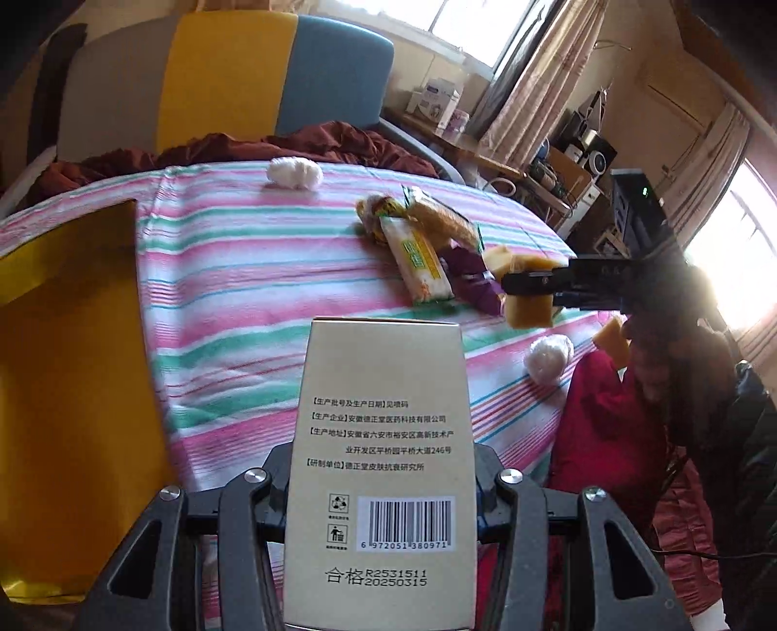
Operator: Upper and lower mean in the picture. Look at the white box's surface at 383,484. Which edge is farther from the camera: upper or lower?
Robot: the upper edge
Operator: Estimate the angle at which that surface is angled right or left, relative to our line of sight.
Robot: 1° left
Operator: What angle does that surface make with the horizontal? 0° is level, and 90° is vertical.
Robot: 20°
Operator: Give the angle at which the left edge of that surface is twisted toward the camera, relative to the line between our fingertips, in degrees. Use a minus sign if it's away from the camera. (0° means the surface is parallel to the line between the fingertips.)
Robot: -2
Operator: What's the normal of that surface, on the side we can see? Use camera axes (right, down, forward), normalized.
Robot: x=0.00, y=-0.70, z=-0.72
